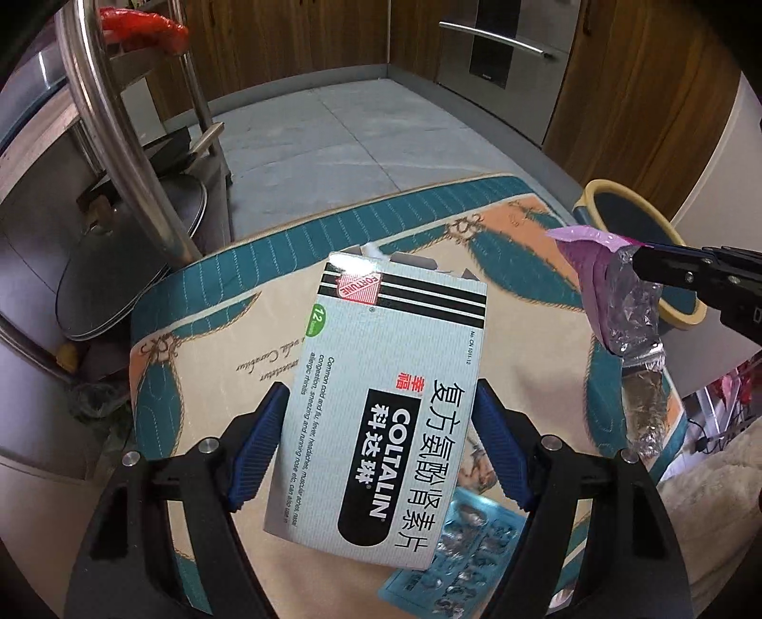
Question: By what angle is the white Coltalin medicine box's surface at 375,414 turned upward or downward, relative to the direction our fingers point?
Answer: up by 33°

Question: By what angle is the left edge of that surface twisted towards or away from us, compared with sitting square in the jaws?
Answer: away by 1°

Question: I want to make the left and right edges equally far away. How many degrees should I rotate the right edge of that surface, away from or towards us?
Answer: turn it away from us by 1°

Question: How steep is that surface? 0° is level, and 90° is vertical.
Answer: 12°

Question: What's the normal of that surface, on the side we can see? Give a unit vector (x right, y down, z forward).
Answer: [0.00, -0.31, -0.95]

